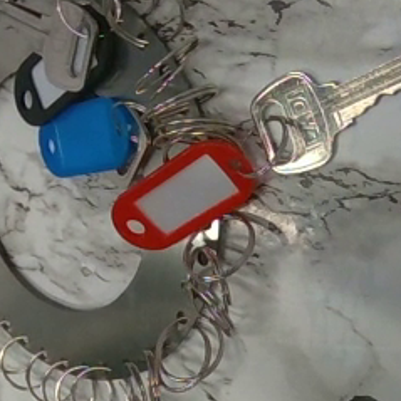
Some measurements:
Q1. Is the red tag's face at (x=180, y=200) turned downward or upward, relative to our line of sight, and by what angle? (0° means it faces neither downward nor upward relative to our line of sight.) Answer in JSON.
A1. {"direction": "down", "degrees": 33}

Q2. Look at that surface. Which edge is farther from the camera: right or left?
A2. left

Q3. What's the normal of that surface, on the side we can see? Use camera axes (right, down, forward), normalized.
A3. [-0.26, 0.52, -0.82]

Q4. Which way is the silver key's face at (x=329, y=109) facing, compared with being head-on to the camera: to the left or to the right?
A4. left

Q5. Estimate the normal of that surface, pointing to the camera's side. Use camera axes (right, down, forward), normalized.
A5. [-0.57, 0.17, -0.80]

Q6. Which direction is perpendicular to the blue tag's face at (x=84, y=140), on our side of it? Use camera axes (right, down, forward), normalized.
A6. [-0.69, 0.12, -0.72]

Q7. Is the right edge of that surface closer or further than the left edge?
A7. closer

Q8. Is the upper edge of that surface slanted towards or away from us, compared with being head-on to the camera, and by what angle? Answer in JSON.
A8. {"direction": "towards", "degrees": 7}

